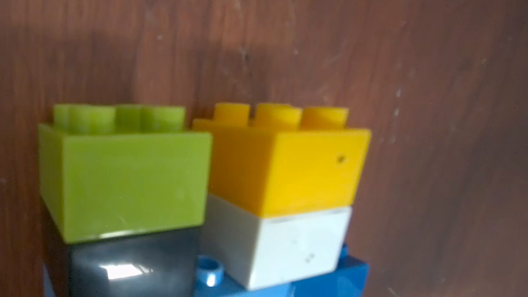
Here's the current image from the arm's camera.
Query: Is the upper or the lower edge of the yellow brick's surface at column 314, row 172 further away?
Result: the lower edge
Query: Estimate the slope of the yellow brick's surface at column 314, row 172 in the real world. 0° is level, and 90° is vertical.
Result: 4 deg
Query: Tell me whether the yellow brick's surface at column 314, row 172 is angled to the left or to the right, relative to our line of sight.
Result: to the right
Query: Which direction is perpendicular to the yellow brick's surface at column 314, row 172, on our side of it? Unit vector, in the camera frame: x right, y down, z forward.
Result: x=0.70, y=0.13, z=-0.70
